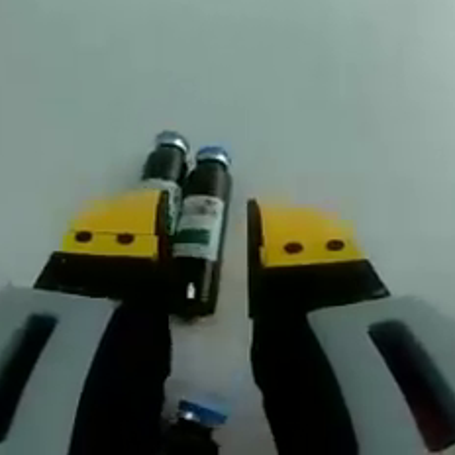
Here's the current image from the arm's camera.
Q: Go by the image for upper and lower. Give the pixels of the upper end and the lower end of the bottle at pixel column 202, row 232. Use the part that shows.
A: column 213, row 145 and column 191, row 317
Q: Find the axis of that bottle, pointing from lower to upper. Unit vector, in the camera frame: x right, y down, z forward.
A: [0.07, -0.90, 0.42]
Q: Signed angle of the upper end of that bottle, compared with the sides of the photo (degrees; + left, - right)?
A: -7
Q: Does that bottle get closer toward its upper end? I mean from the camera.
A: No.
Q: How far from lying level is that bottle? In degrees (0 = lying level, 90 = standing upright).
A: 0 degrees.
